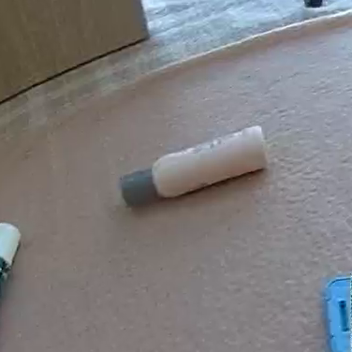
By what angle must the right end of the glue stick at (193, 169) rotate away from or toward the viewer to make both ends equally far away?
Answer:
Turn it 6° away from the viewer.
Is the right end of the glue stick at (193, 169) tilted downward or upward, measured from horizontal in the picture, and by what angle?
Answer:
19° up.
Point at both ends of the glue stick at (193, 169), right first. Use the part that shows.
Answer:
(265, 146) and (122, 196)
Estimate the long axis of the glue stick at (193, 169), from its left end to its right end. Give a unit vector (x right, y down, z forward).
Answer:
x=0.94, y=-0.30, z=-0.13
